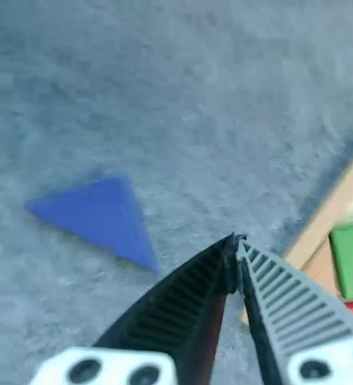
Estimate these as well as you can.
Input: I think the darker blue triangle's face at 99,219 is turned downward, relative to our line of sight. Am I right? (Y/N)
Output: Y
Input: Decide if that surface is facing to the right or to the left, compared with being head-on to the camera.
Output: Left
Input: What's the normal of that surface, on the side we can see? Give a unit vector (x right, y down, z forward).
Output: x=-0.12, y=0.08, z=-0.99
